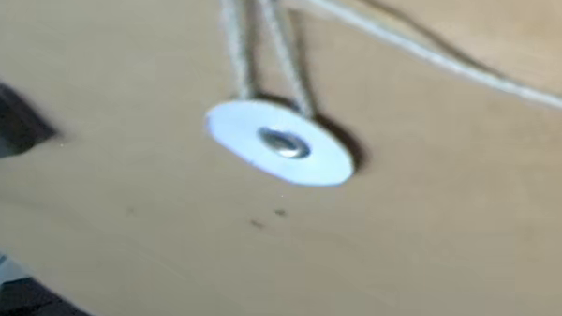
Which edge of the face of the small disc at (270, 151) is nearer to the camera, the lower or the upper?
the upper edge

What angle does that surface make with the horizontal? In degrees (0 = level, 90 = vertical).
68°

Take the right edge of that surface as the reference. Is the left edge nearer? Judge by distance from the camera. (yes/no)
no

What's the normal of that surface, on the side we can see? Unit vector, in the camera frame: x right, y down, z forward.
x=-0.50, y=0.81, z=-0.30

